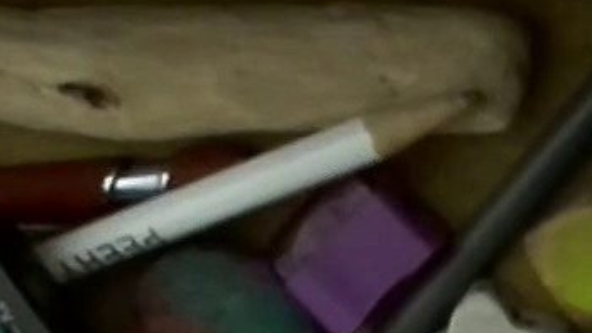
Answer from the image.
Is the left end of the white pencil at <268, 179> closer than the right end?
no

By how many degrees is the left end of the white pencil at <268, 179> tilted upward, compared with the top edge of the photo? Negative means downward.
-21

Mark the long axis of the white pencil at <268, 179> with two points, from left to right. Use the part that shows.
<43, 267> and <479, 96>

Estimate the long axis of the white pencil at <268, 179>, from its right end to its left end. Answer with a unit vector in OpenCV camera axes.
x=-0.90, y=0.38, z=0.23

